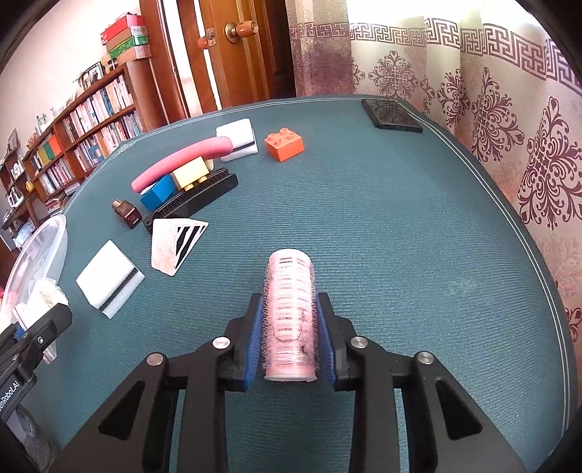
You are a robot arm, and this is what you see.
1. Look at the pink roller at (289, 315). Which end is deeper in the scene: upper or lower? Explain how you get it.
Ends: upper (289, 248); lower (288, 382)
Axis, lower to upper (right, down, forward): (-0.01, -0.75, 0.66)
Result: upper
